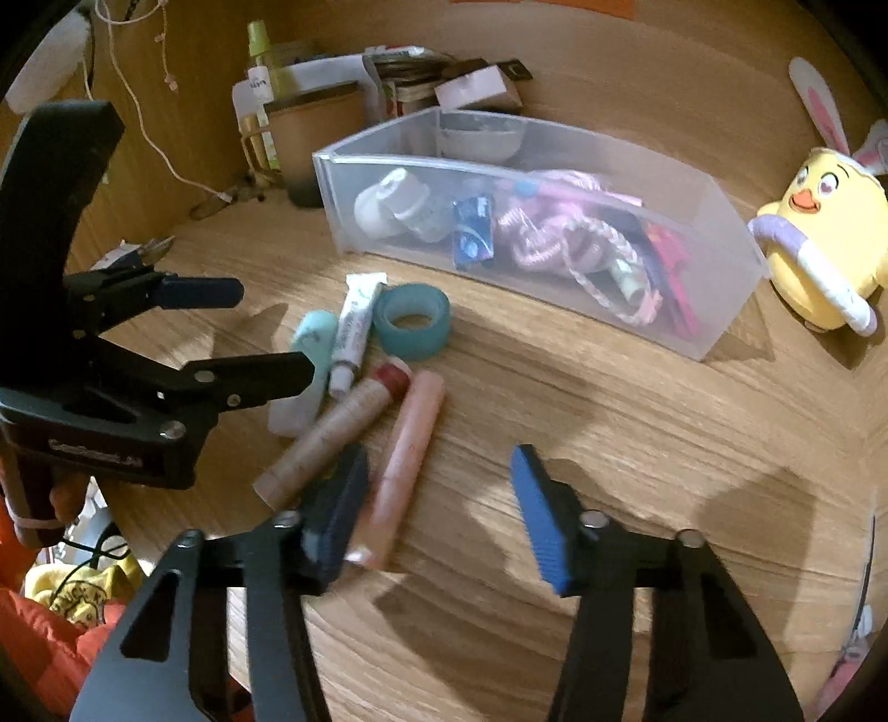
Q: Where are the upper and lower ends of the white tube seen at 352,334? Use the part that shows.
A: 368,268 and 338,400
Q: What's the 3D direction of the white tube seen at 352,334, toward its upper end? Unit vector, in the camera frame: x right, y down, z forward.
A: x=-0.01, y=-0.77, z=0.64
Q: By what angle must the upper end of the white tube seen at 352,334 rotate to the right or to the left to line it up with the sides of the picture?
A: Turn it left by 13 degrees
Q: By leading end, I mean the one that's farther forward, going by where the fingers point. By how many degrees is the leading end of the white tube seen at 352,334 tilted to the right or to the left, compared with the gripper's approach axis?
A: 0 degrees
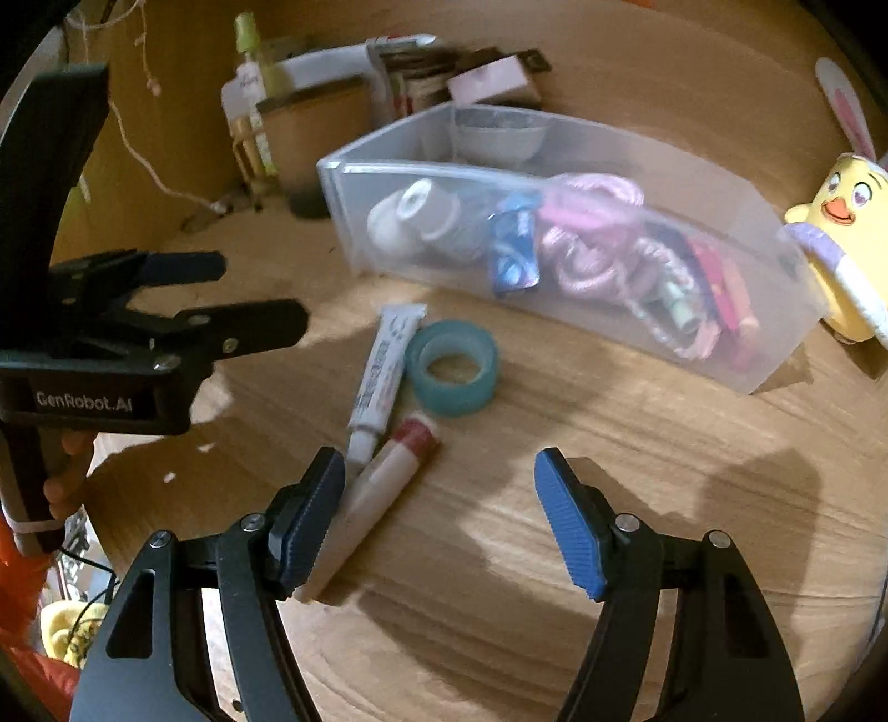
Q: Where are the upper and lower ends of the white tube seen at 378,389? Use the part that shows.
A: 406,298 and 353,480
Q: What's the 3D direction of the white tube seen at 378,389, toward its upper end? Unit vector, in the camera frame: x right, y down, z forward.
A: x=0.13, y=-0.77, z=0.62
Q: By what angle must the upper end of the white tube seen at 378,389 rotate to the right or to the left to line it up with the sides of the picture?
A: Turn it left by 16 degrees
